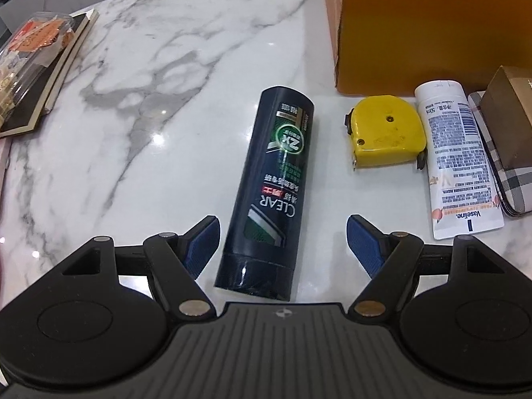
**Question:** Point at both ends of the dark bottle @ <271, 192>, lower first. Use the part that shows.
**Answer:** <256, 297> and <287, 87>

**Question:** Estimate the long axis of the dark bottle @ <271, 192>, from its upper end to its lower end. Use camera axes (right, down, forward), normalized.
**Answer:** x=-0.15, y=0.94, z=-0.32

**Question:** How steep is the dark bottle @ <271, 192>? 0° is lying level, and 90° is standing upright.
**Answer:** 2°

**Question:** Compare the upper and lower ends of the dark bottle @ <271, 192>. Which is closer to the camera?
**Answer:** lower

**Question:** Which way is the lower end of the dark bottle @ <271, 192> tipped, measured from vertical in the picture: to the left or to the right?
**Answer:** left

